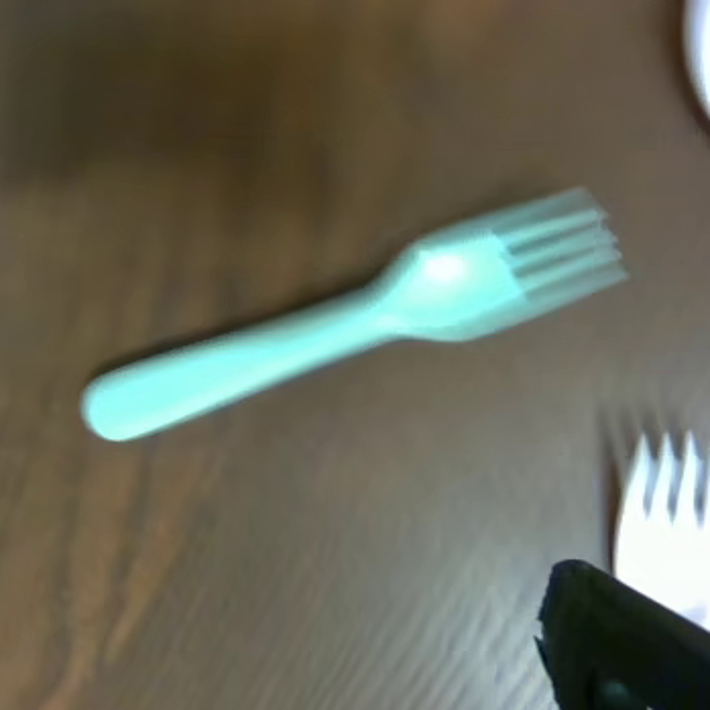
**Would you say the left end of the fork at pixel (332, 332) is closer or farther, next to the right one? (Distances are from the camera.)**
Farther.

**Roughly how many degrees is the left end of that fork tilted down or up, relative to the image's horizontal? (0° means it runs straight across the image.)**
Down by 20 degrees.

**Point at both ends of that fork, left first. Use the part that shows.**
(85, 421) and (611, 231)

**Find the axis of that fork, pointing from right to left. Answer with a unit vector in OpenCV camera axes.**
x=-0.93, y=0.33, z=0.15

